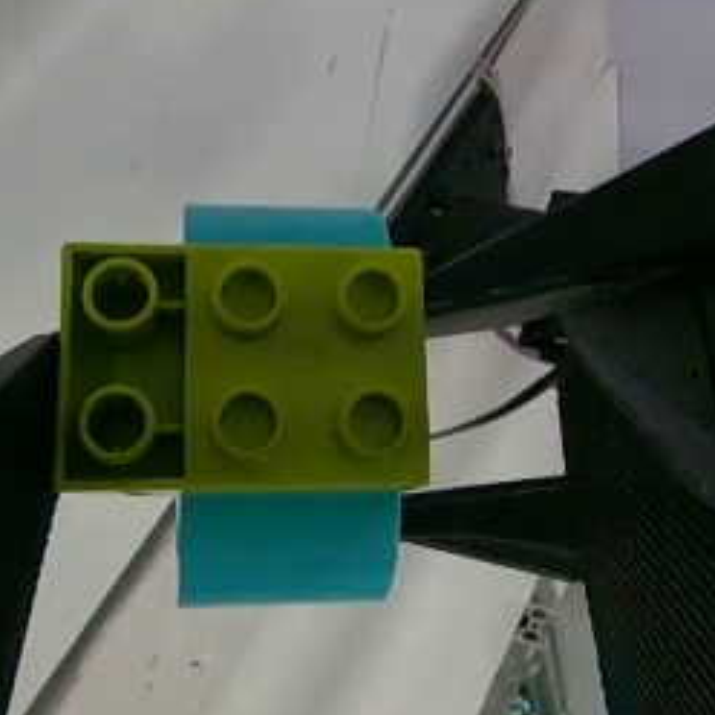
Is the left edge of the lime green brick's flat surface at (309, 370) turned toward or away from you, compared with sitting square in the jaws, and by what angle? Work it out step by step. Normal (right, down, forward): x=0.19, y=-0.01, z=-0.98
Line between the fingertips: x=1.00, y=0.01, z=-0.01
Result: toward by 11 degrees
